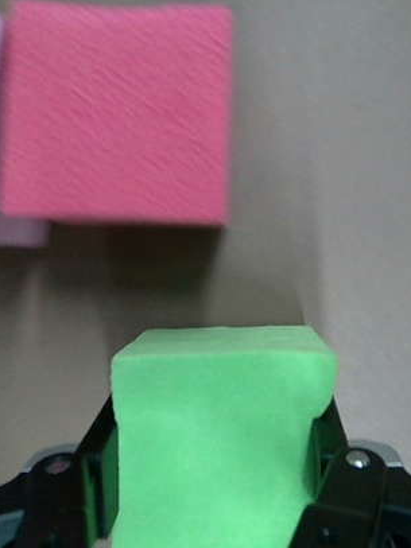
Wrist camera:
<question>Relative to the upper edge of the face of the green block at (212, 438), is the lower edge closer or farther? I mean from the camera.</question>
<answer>Farther.</answer>
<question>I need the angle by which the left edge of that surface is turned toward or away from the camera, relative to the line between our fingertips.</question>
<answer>1° toward the camera.</answer>
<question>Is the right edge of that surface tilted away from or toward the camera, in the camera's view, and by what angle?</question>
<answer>4° toward the camera.</answer>
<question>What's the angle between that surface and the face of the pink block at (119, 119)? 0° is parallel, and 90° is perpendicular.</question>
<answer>5°.</answer>
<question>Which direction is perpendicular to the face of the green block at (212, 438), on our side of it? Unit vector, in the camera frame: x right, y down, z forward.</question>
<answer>(-0.07, 0.11, -0.99)</answer>
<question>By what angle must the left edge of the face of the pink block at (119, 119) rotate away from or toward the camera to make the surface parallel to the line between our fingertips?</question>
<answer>Turn it 3° away from the camera.</answer>
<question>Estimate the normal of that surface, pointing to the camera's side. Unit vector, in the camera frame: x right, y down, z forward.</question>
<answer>(-0.03, 0.04, -1.00)</answer>
